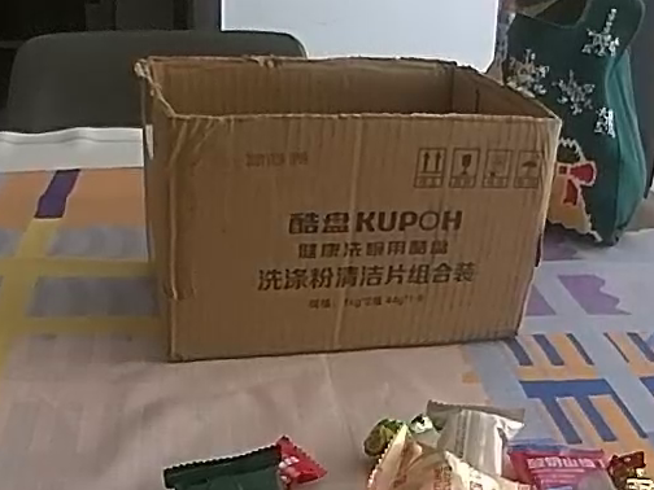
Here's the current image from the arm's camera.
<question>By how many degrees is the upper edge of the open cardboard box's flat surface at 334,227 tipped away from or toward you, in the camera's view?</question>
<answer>Toward by 26°.</answer>
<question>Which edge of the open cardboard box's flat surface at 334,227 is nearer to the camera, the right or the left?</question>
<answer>Left.</answer>
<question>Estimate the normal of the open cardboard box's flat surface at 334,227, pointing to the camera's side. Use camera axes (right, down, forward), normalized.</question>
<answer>x=0.26, y=0.44, z=-0.86</answer>
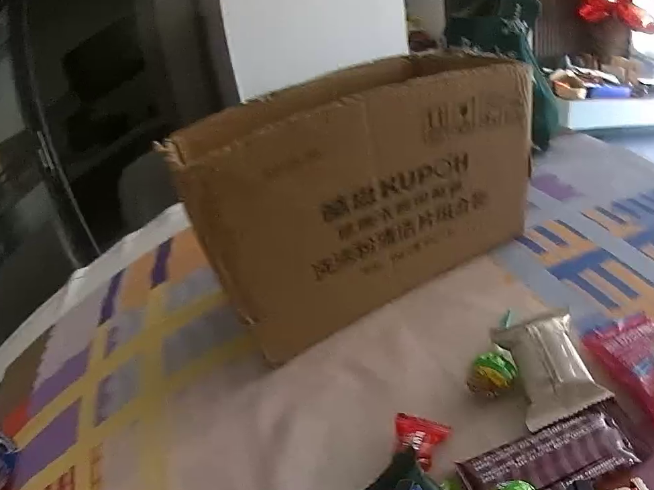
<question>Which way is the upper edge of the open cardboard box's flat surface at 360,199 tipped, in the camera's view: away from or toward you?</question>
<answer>Toward.</answer>
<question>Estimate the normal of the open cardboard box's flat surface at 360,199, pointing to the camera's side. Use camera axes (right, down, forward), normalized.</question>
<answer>x=0.38, y=0.39, z=-0.84</answer>
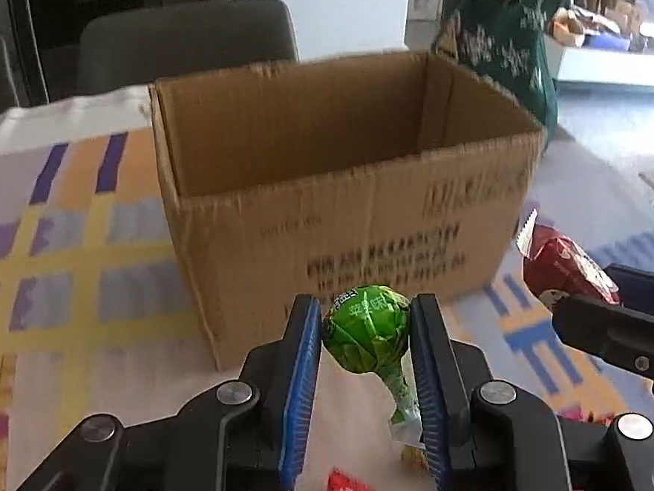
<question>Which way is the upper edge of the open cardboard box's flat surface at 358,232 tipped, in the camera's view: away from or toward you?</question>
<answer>Toward.</answer>
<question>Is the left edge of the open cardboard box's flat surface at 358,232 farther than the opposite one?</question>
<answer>No.</answer>
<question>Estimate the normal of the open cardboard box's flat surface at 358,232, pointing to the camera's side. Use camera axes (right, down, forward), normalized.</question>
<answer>x=0.35, y=0.67, z=-0.65</answer>
